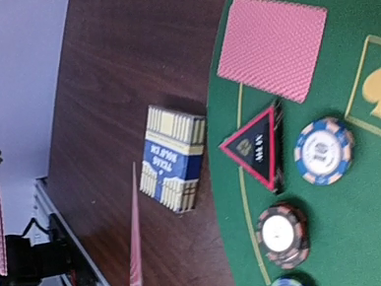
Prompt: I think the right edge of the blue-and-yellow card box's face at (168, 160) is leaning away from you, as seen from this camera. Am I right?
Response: No.

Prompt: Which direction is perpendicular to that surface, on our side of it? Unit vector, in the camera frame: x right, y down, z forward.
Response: x=-0.73, y=0.04, z=-0.68

